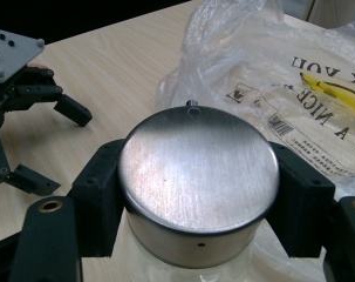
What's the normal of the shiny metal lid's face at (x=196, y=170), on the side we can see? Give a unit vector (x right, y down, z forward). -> x=0.05, y=-0.65, z=-0.76
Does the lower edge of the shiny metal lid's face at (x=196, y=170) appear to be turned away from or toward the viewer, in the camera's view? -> toward
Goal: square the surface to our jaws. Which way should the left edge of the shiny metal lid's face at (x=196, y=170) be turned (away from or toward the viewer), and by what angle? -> turn it away from the viewer by 1 degree
